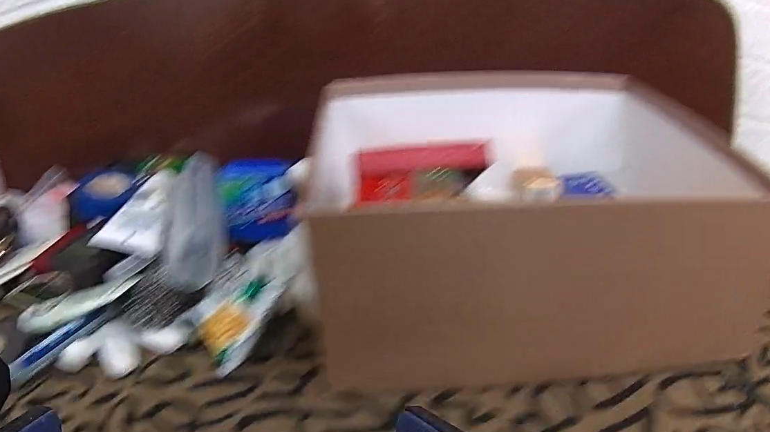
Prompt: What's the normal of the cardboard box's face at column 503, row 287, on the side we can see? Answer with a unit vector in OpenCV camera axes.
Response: [0.04, 0.49, -0.87]

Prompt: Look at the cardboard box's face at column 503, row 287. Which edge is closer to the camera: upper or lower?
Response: Upper

